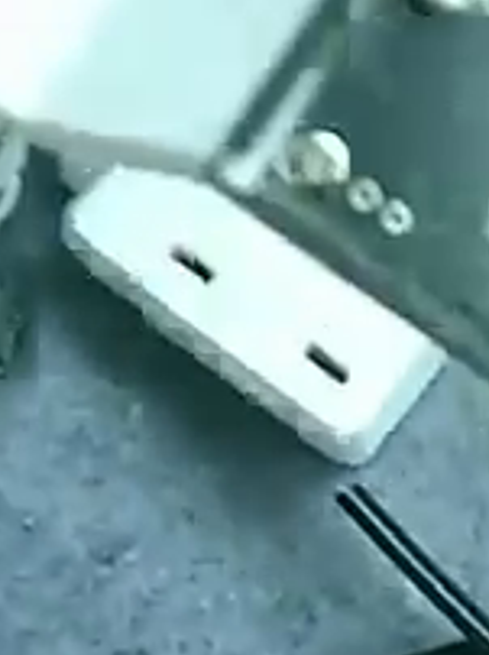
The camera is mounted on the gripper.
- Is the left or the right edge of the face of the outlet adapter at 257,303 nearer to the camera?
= The right edge
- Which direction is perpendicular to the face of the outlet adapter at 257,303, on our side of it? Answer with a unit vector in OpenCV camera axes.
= [-0.22, -0.19, -0.96]
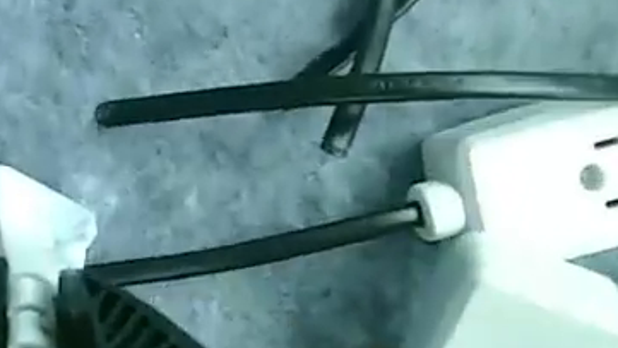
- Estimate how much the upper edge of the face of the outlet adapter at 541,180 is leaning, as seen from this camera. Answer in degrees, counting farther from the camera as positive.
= -5
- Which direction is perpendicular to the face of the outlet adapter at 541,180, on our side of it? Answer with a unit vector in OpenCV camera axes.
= [0.33, 0.07, -0.94]
